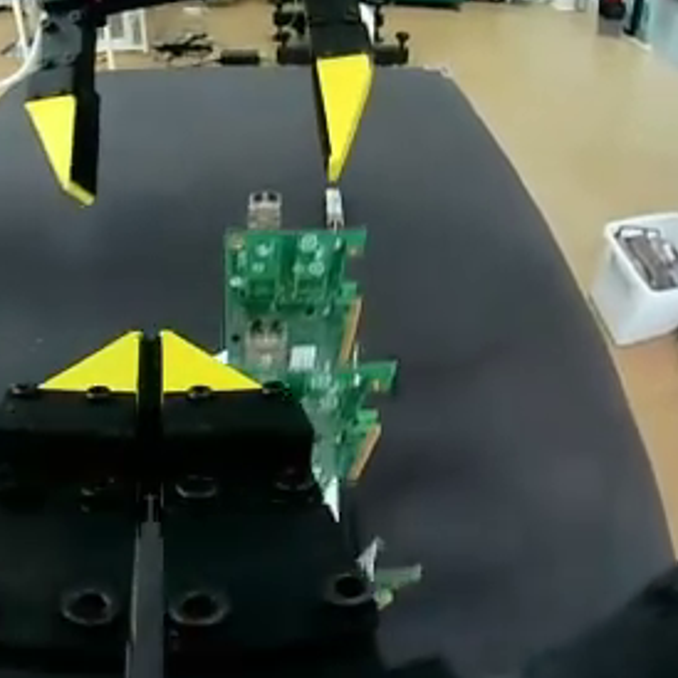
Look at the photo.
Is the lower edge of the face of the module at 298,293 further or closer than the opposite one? further
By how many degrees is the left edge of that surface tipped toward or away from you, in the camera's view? toward by 5 degrees
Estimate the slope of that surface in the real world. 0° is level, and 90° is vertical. 87 degrees
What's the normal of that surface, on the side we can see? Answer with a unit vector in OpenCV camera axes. (0.12, 0.75, -0.66)
